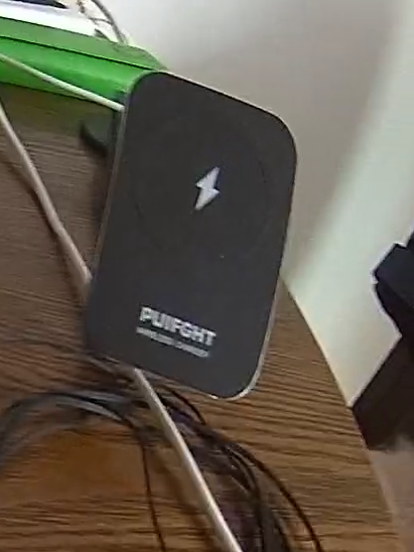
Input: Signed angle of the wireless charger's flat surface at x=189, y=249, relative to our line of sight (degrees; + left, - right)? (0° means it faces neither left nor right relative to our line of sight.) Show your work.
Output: Normal (right, down, forward): (0.30, -0.07, -0.95)
Result: -16
